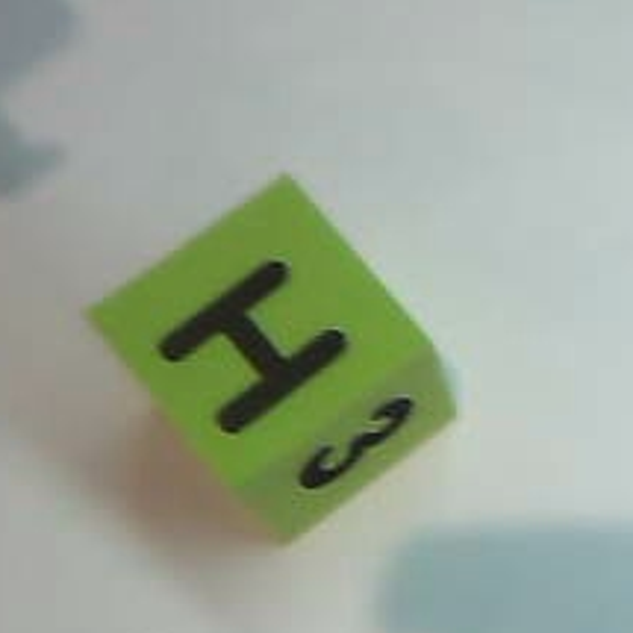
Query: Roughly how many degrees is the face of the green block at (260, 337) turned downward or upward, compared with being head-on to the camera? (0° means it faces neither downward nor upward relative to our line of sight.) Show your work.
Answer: Normal (right, down, forward): x=-0.21, y=-0.37, z=-0.90
Result: Upward by 21 degrees
